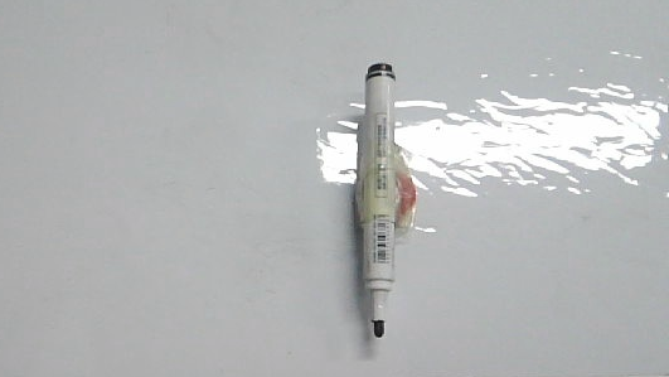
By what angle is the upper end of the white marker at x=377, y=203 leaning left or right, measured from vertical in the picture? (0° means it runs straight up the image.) Left by 1°.
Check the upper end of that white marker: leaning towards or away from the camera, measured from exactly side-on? Away.
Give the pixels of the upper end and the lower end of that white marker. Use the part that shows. x=376, y=64 and x=379, y=337
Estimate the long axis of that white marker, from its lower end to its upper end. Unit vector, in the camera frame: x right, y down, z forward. [0.00, -0.94, 0.35]
